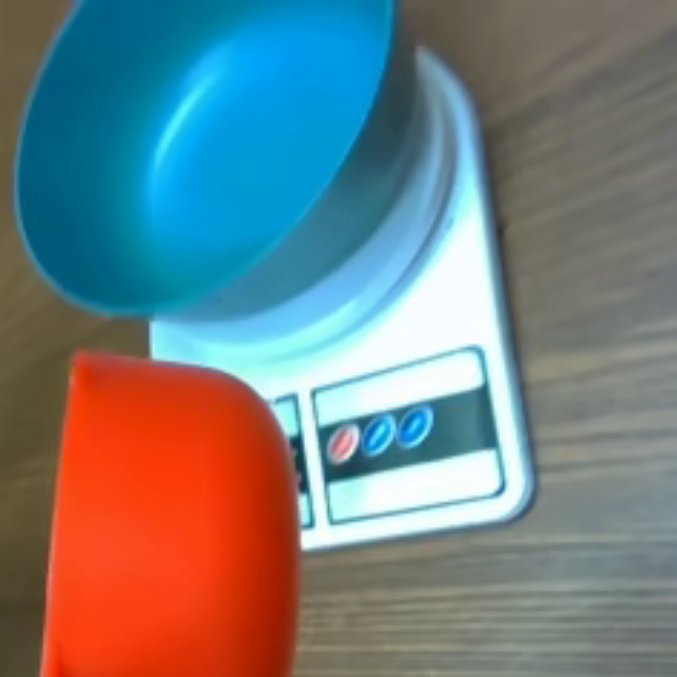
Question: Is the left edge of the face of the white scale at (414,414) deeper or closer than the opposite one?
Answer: deeper

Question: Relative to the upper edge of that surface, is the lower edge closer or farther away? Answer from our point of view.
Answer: closer

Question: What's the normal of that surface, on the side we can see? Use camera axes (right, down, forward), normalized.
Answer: [-0.42, -0.21, -0.88]

